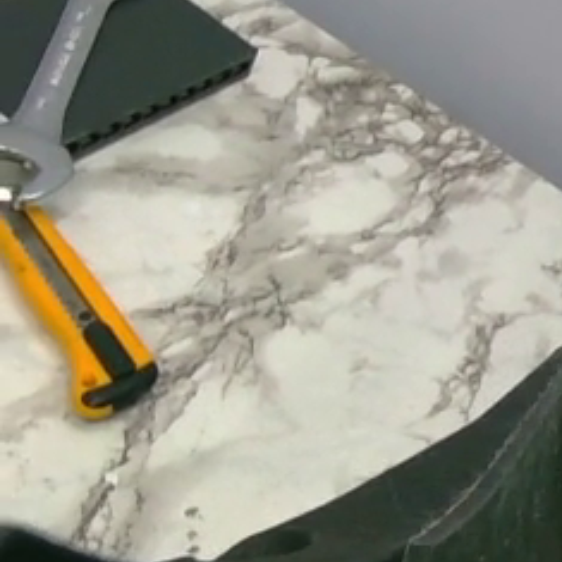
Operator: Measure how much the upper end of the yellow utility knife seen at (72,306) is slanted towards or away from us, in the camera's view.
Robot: 33 degrees away.
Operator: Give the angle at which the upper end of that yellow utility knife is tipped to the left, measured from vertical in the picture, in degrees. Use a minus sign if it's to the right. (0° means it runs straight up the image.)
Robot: 32
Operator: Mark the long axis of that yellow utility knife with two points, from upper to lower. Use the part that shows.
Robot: (7,204) and (132,403)
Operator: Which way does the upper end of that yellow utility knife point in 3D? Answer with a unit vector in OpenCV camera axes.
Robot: [-0.47, -0.74, 0.49]
